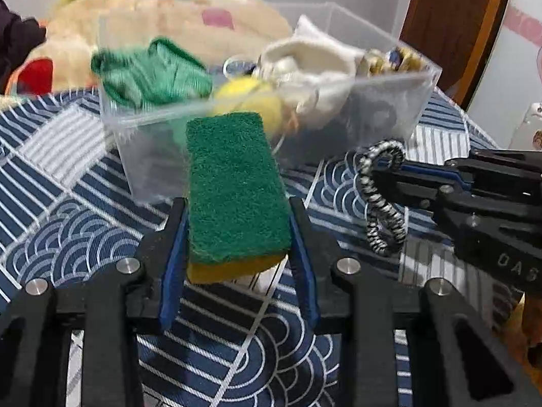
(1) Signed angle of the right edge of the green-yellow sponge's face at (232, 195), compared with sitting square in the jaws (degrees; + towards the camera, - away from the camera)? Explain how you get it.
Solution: Normal (right, down, forward): x=0.20, y=-0.45, z=-0.87
Line between the fingertips: x=0.99, y=-0.01, z=0.11
Result: -6
